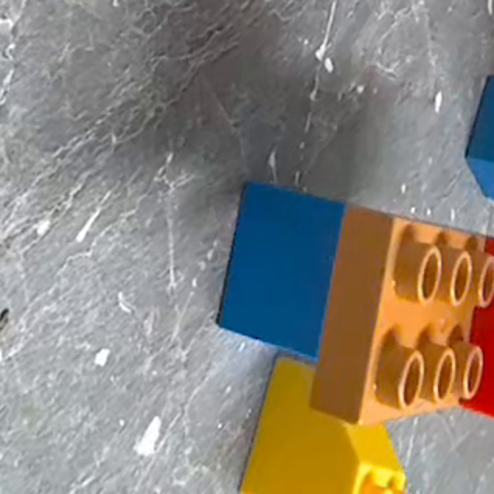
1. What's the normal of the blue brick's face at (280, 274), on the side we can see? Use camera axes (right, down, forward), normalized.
(-0.33, -0.02, -0.94)
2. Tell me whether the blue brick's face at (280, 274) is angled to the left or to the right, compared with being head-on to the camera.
Left.
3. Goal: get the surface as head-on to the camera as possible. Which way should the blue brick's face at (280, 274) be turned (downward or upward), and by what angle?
0 degrees.
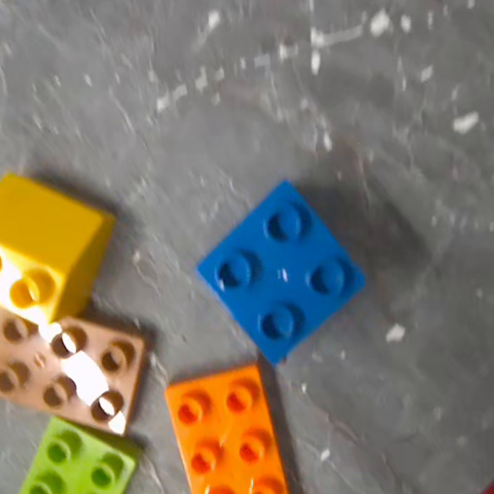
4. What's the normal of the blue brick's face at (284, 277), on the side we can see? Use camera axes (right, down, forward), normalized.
(-0.10, 0.02, -0.99)
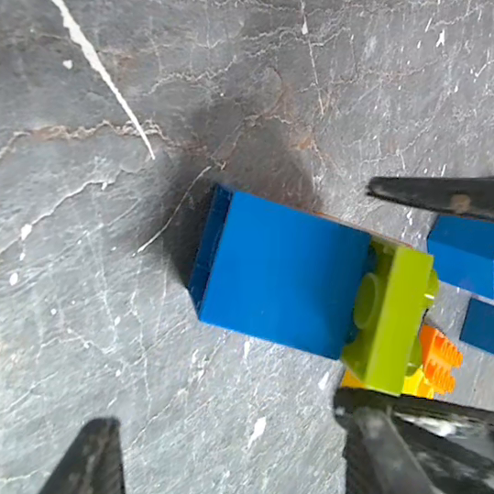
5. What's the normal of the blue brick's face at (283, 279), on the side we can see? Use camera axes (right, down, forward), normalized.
(0.21, 0.20, -0.96)
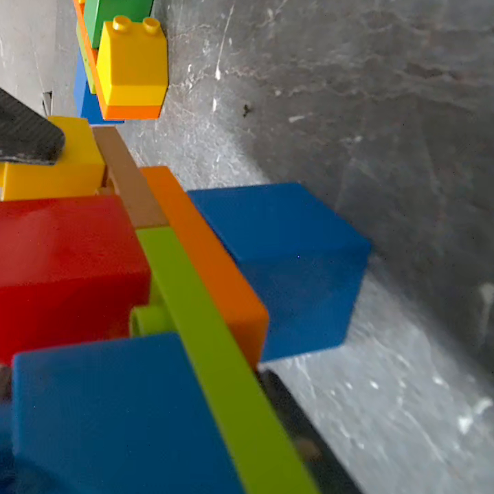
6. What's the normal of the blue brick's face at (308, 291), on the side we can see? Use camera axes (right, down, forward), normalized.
(0.41, 0.56, -0.72)
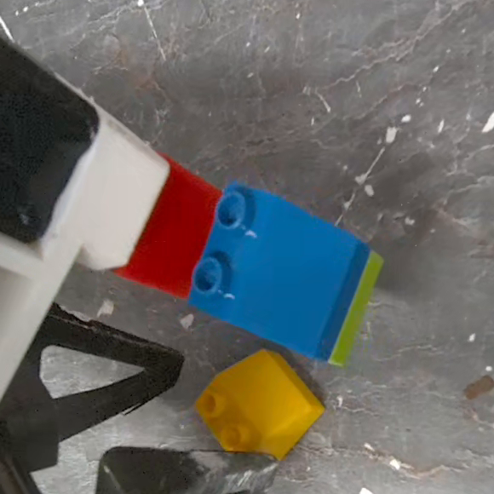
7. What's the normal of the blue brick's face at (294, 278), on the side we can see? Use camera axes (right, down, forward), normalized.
(0.19, -0.04, -0.98)
